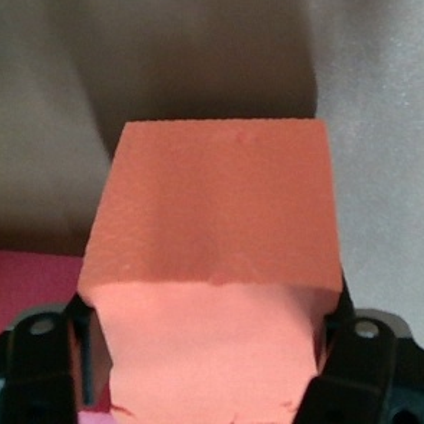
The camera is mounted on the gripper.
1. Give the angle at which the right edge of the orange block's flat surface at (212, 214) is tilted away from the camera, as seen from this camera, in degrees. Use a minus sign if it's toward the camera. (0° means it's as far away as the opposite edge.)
-5
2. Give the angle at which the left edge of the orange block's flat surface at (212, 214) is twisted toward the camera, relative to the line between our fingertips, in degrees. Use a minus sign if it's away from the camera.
0
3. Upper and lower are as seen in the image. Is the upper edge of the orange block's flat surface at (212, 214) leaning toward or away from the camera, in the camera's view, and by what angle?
away from the camera by 40°
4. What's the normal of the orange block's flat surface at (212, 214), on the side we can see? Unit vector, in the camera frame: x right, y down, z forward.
[-0.07, -0.64, -0.76]
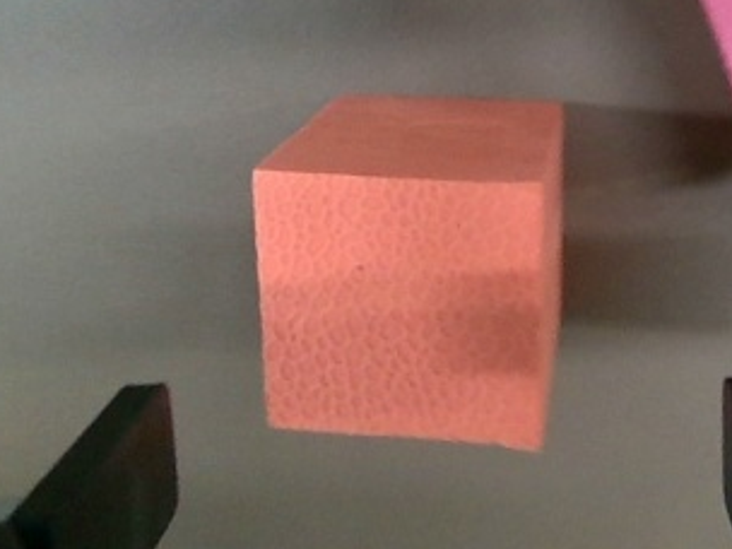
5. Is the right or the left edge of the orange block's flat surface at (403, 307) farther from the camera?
the left edge
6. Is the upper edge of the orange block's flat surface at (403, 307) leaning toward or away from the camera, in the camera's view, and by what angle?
toward the camera by 27°
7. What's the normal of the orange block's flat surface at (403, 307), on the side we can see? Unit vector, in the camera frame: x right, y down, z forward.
[-0.28, 0.41, -0.87]
